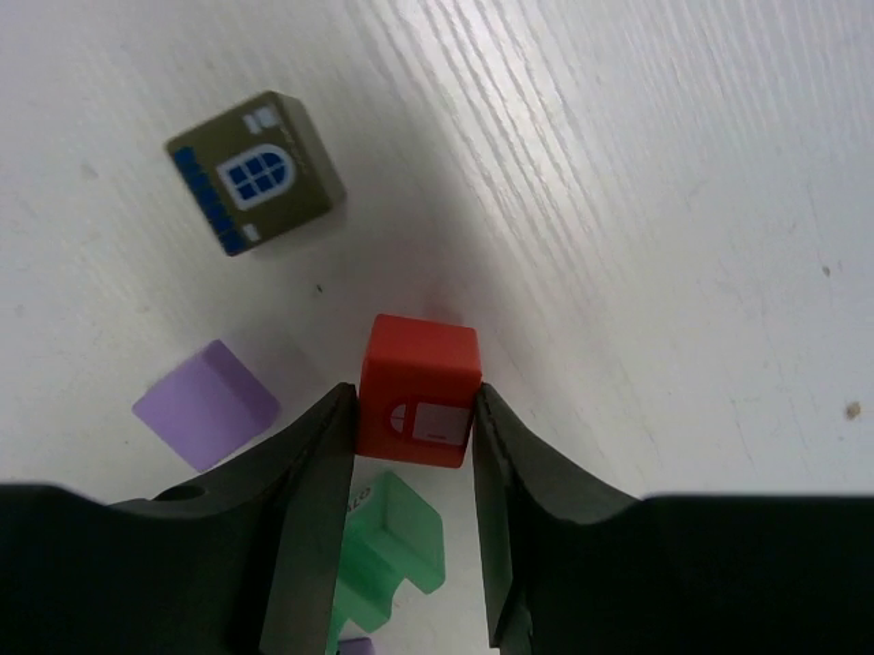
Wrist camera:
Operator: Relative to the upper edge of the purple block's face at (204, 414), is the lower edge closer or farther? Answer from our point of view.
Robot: farther
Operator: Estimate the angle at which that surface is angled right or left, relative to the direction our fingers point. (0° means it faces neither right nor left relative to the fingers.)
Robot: right by 5 deg
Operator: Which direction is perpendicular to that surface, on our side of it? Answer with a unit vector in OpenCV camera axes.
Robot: x=0.07, y=0.32, z=-0.94
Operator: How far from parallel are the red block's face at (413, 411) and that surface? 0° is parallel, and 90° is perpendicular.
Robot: 4 deg
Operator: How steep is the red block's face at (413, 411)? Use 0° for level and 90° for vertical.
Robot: 2 deg
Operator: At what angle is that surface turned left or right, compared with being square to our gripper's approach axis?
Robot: 0 deg
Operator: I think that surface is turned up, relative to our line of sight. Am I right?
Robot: no
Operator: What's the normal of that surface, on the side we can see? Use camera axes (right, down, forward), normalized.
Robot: x=0.00, y=0.34, z=-0.94
